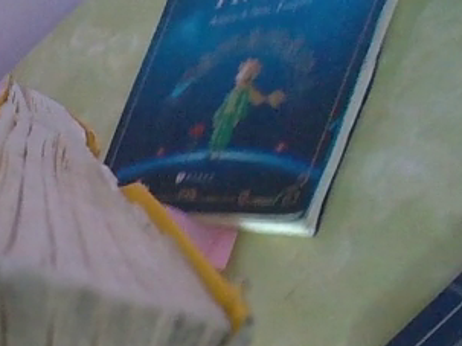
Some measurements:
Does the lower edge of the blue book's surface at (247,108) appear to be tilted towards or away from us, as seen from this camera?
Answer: towards
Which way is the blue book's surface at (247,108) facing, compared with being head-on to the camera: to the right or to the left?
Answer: left
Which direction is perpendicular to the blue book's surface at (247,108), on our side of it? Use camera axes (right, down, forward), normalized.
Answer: [-0.46, -0.50, -0.73]
